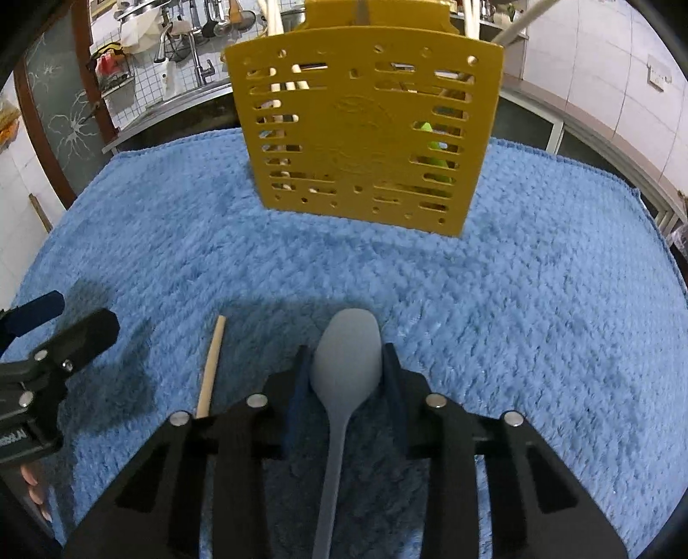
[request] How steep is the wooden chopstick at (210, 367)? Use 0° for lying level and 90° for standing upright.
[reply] 1 deg
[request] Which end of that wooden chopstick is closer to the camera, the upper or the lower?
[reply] the lower end
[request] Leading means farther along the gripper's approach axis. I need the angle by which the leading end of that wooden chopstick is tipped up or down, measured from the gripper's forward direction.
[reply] 41 deg up
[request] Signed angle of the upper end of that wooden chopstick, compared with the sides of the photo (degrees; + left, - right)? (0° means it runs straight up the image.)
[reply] -11
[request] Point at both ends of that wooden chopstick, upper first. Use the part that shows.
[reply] (222, 315) and (202, 420)
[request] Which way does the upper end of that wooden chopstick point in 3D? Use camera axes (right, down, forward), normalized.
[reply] (0.03, -0.82, 0.57)
